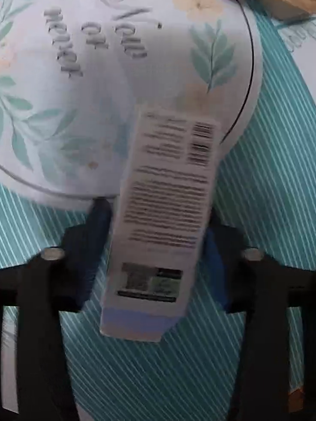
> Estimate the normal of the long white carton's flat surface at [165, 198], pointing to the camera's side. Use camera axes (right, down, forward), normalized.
(0.09, 0.09, -0.99)
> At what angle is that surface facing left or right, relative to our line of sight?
right by 7°
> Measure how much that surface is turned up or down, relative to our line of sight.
down by 3°
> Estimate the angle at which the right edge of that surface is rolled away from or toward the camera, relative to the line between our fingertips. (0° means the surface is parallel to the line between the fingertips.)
away by 4°
